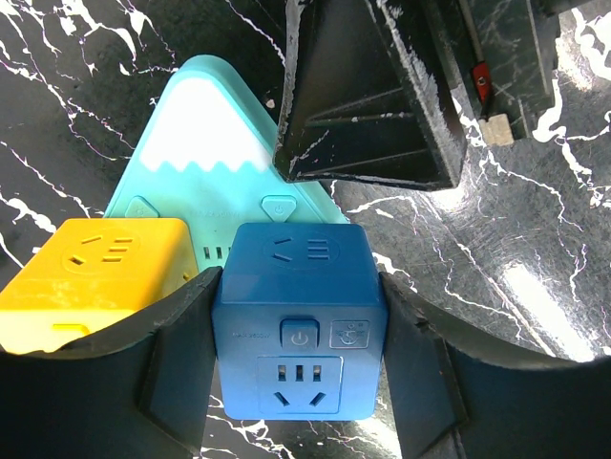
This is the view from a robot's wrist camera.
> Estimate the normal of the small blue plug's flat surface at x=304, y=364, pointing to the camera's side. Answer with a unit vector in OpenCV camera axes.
[0.02, 0.40, -0.92]
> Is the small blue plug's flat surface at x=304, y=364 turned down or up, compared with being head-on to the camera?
down
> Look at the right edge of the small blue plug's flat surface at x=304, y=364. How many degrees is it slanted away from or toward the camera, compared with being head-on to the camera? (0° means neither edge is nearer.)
1 degree away from the camera
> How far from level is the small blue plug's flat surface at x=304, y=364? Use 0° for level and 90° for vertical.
1 degree
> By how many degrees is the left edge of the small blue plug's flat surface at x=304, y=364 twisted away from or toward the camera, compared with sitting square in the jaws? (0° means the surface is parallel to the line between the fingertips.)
1 degree toward the camera
